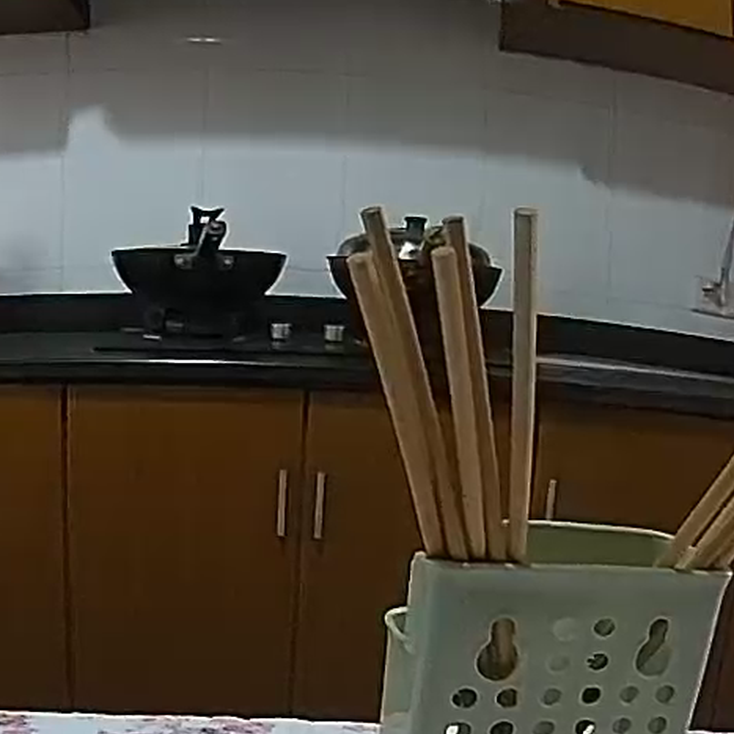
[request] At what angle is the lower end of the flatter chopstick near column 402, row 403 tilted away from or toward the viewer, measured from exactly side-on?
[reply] 32 deg away
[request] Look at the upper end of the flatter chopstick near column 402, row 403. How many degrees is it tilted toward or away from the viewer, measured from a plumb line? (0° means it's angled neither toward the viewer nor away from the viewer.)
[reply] 28 deg toward
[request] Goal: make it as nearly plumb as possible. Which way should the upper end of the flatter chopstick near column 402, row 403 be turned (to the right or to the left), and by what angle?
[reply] turn it 18 deg right
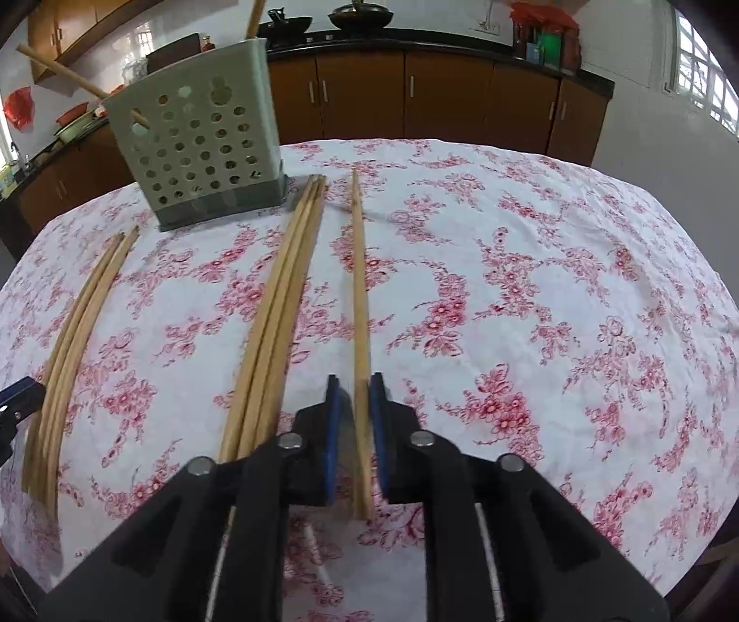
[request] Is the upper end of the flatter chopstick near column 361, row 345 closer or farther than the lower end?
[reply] farther
